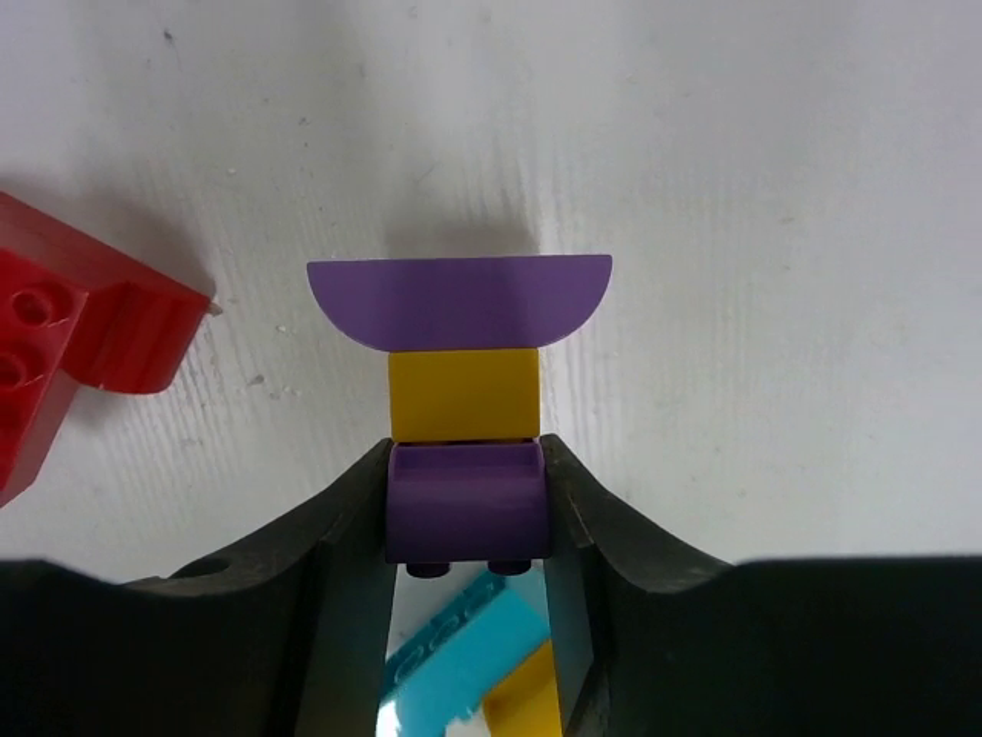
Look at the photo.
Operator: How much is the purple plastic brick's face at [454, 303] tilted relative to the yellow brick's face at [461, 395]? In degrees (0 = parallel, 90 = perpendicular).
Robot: 1 deg
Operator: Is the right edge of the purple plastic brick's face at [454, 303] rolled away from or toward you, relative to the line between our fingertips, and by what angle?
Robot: 3 deg away
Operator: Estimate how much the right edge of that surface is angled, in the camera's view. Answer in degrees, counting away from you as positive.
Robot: 0
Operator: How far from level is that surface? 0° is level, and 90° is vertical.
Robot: 13 deg
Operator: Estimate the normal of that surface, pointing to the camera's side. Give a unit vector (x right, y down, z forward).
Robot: (0.05, 0.09, -0.99)
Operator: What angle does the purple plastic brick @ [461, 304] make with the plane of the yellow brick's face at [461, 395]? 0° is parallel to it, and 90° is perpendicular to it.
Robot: 0 deg
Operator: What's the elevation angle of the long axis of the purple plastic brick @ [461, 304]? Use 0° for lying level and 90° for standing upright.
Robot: 4 deg
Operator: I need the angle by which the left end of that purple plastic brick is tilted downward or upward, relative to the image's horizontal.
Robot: 1 deg down
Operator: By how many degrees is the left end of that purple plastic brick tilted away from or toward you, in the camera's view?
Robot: 0 deg
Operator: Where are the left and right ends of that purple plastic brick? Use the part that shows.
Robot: [309, 307] and [611, 301]
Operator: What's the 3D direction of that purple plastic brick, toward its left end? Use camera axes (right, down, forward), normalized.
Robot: (-1.00, 0.02, -0.05)
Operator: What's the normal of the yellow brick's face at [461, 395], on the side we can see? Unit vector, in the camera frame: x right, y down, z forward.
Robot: (0.05, 0.10, -0.99)
